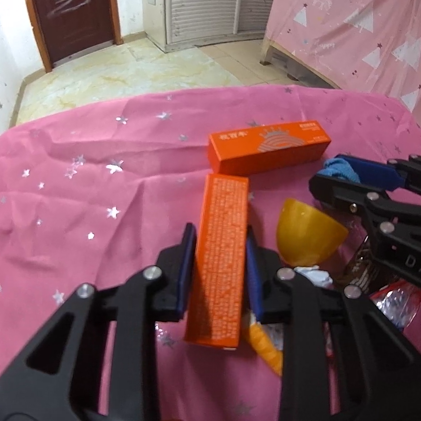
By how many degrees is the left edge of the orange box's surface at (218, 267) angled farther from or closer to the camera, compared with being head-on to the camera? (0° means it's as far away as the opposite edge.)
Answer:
closer by 4°
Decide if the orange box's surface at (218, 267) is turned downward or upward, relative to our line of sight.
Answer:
up
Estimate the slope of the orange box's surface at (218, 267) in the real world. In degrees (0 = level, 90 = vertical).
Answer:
3°
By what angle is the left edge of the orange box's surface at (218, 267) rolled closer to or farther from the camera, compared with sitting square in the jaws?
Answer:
closer by 3°
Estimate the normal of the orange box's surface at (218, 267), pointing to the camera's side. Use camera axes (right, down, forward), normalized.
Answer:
[0.03, -0.46, -0.89]
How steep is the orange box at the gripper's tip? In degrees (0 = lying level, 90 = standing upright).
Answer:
2°
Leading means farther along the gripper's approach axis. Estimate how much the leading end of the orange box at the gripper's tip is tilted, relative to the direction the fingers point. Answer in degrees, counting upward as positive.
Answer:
40
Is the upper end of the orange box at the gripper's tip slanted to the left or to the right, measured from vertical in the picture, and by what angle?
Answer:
right by 5°
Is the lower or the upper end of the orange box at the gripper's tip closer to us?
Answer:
lower
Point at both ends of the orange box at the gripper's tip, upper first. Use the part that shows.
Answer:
(228, 175) and (211, 346)
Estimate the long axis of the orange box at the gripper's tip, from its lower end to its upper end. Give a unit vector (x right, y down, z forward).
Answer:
[0.11, -0.88, 0.46]
